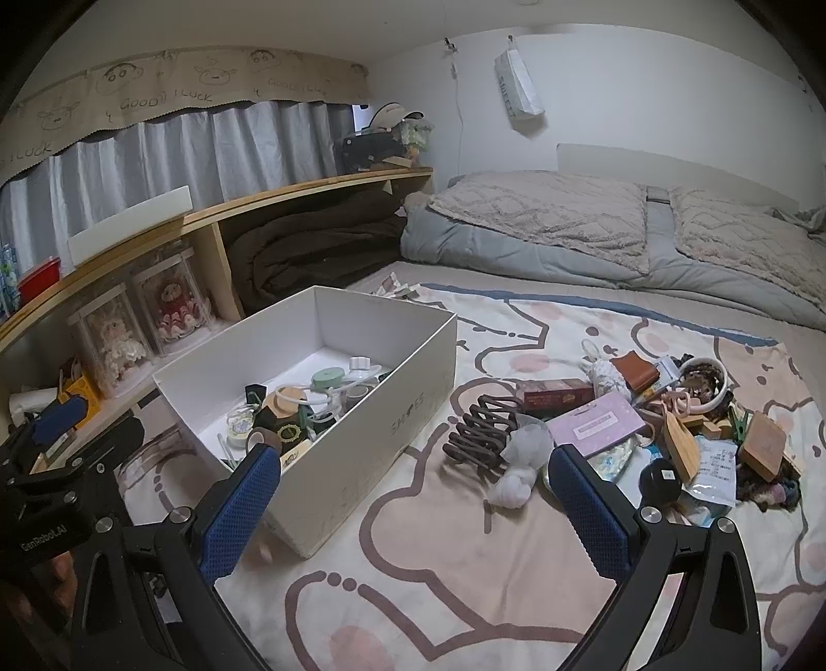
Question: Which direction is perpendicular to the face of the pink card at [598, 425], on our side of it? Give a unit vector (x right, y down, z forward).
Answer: x=-0.43, y=-0.82, z=-0.38

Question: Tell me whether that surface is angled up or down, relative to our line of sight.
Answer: Up.

